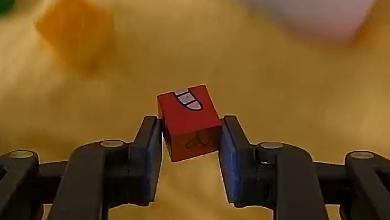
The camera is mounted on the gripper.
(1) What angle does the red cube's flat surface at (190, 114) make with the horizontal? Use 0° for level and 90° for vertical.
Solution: 19°.
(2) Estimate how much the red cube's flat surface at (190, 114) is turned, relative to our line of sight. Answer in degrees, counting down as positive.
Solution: -44
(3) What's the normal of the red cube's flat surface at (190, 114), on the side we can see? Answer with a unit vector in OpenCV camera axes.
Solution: x=-0.06, y=-0.70, z=-0.71
